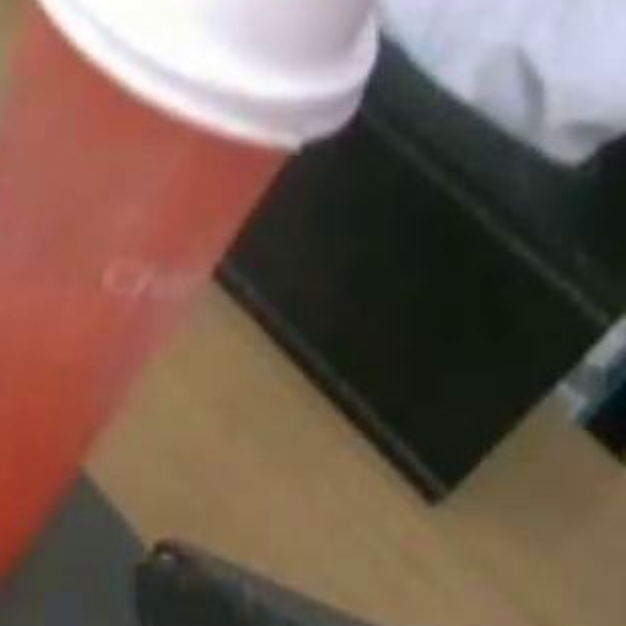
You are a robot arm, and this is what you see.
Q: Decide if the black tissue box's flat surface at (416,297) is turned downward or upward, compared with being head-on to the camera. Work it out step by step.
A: Normal (right, down, forward): [-0.42, 0.31, -0.85]
Result: downward
